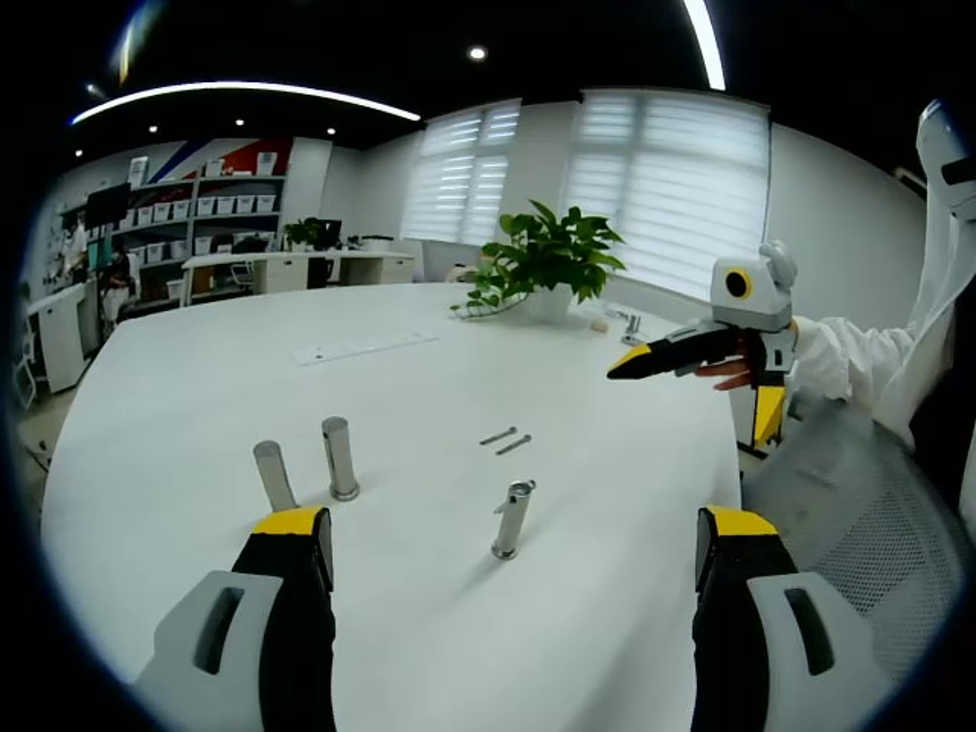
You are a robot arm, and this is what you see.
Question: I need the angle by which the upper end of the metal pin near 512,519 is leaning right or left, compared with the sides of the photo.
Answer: 15 deg right

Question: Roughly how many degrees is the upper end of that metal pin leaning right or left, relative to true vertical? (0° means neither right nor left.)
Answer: 1 deg left

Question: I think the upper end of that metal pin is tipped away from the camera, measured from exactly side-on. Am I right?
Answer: no

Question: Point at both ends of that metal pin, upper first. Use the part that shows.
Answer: 523,478 and 501,559

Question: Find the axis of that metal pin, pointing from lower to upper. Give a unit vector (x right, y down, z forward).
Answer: x=0.14, y=-0.93, z=-0.35

